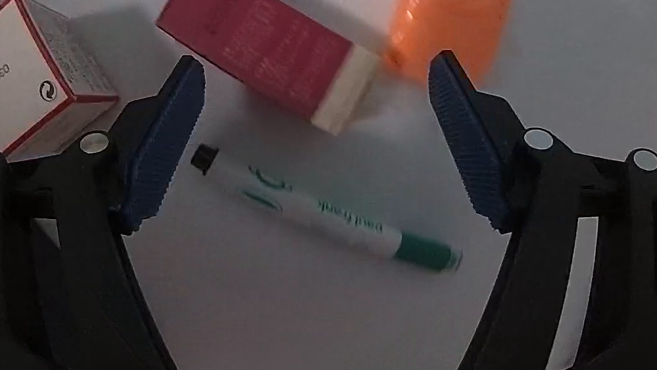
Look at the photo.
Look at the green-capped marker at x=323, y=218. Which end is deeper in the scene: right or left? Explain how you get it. Ends: right x=460, y=262; left x=193, y=155
Axis, left to right (right, down, forward): [0.89, 0.41, 0.21]
Result: Right.
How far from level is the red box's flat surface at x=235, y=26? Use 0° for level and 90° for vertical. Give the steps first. Normal (right, down, forward): [0.17, 0.17, -0.97]
Up: [0.18, 0.22, -0.96]
Result: 3 degrees.
